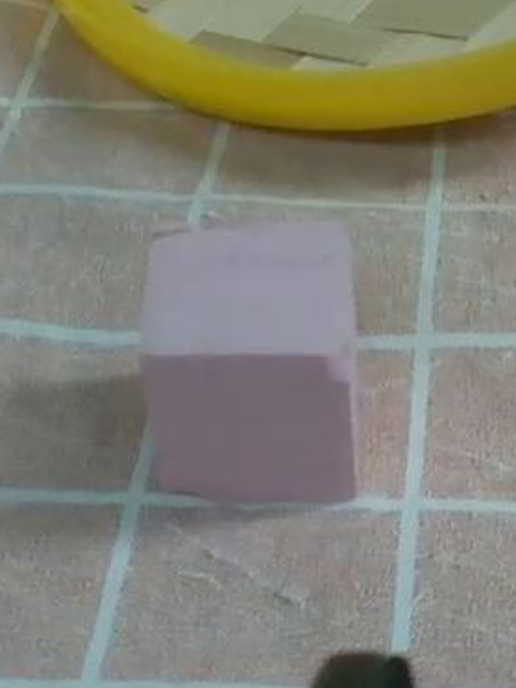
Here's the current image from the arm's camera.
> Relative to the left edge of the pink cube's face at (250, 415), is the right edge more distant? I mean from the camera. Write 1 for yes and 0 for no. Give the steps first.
Normal (right, down, forward): [-0.11, 0.68, -0.72]
Result: 0
